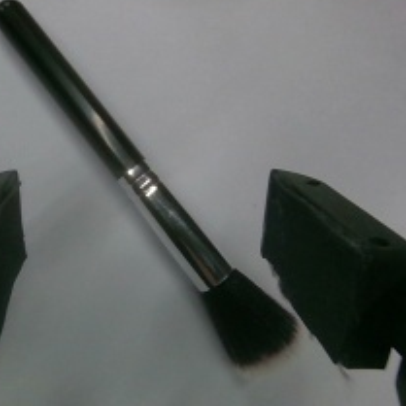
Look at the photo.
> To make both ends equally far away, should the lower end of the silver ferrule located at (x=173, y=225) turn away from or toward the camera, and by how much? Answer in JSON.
{"turn": "toward", "degrees": 7}
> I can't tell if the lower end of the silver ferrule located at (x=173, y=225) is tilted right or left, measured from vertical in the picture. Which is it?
right
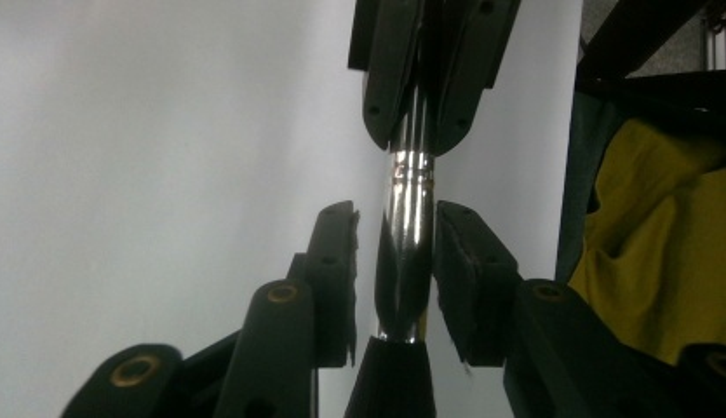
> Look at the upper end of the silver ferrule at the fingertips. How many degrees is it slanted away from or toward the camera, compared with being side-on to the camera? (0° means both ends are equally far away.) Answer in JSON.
{"direction": "away", "degrees": 4}
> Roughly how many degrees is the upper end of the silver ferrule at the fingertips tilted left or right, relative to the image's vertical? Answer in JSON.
{"direction": "right", "degrees": 4}
